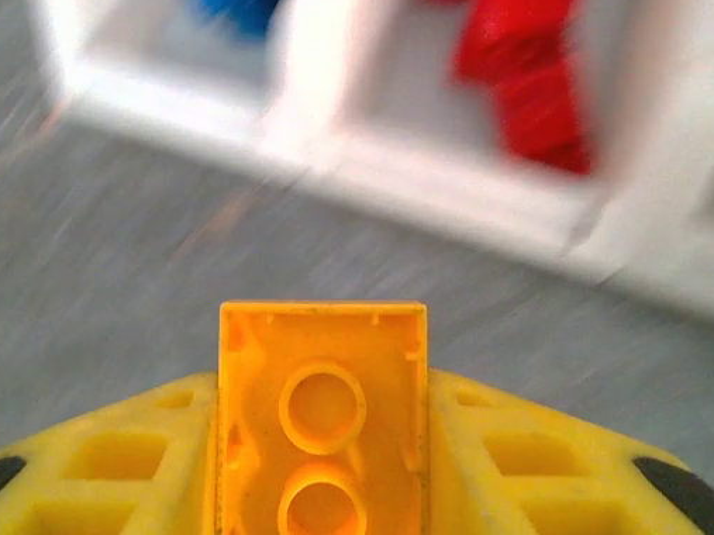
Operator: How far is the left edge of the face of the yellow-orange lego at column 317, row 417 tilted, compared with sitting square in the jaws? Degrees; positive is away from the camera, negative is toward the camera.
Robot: 0
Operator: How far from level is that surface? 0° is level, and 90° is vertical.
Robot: 14 degrees
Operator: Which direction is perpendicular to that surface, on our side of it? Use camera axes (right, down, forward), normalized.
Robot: x=0.06, y=-0.02, z=-1.00
